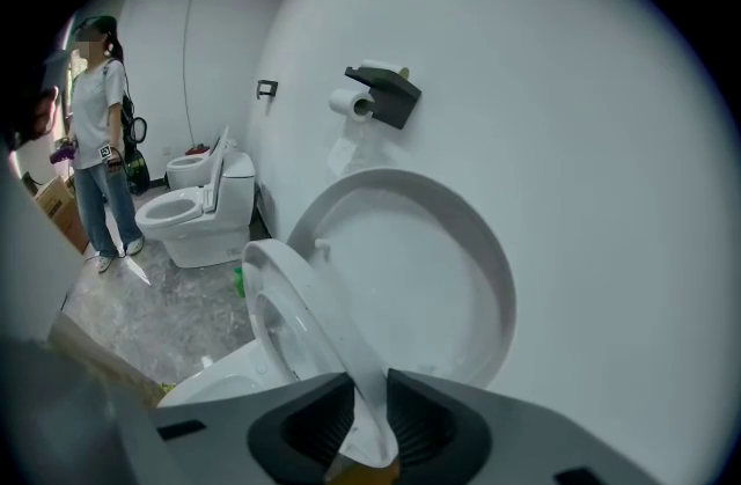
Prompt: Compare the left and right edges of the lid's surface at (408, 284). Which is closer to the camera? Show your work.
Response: Normal (right, down, forward): [-0.60, 0.05, -0.80]
Result: The right edge.

